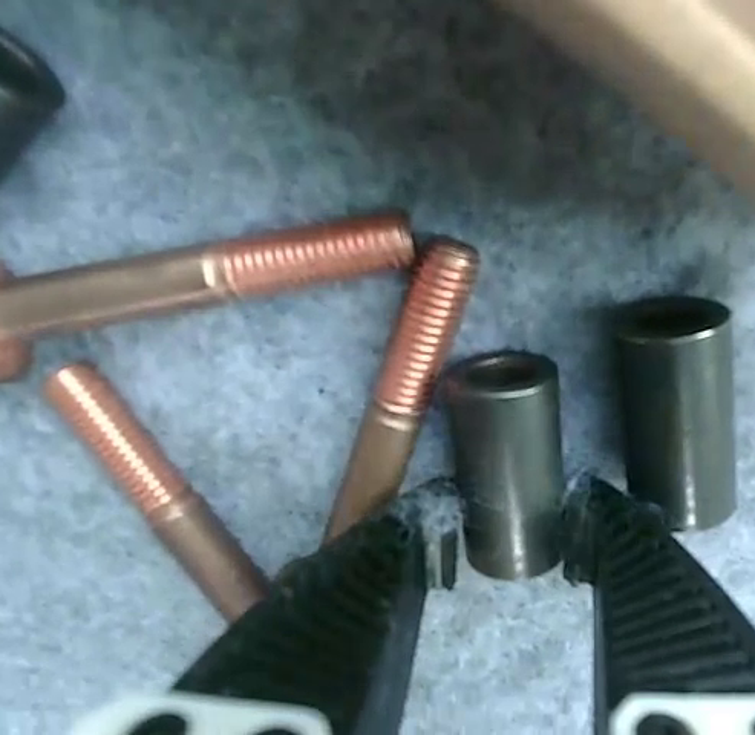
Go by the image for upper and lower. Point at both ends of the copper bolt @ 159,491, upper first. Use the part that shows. 62,368 and 251,607
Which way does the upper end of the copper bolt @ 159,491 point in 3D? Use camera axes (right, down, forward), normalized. [-0.54, -0.83, -0.15]
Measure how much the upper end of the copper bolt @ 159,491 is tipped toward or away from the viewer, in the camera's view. toward by 8 degrees
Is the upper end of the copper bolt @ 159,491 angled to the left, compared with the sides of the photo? yes
